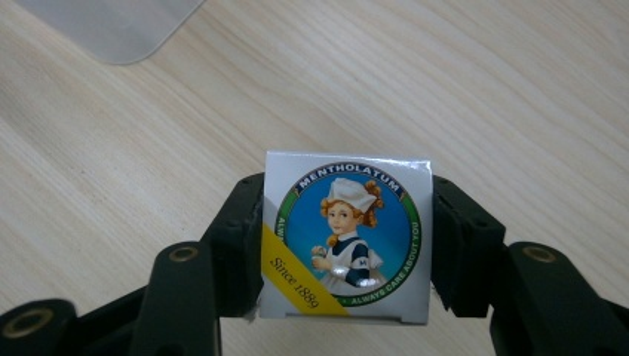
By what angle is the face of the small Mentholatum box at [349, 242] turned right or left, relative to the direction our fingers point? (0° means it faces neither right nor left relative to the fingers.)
1 degree left
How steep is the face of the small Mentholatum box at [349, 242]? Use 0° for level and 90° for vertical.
3 degrees
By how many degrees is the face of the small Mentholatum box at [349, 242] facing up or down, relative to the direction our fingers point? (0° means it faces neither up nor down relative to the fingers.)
24 degrees up
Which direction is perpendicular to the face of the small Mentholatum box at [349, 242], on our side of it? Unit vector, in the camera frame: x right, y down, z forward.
[-0.01, -0.11, -0.99]
